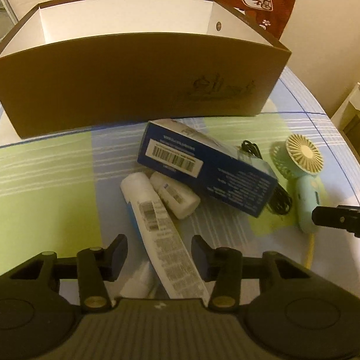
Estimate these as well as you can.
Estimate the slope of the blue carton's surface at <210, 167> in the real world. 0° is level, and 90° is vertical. 54°
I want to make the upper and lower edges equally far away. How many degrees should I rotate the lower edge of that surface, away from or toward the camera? Turn it toward the camera by 15°
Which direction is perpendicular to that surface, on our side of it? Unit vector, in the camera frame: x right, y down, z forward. x=-0.22, y=0.32, z=-0.92
